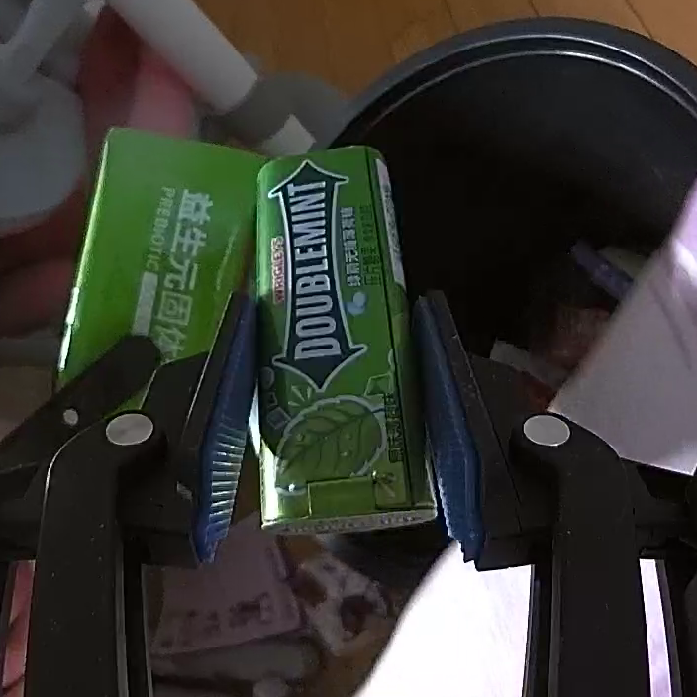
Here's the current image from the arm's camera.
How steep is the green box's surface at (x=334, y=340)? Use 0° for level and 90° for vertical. 33°
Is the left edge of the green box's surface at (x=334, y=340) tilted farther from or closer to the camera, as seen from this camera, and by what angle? Farther by 6°
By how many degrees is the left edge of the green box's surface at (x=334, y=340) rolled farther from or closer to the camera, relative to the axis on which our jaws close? Farther by 7°
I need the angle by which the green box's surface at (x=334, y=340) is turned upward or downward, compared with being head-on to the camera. Up by 22°
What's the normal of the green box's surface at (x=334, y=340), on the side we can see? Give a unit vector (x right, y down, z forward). x=-0.08, y=-0.36, z=-0.93
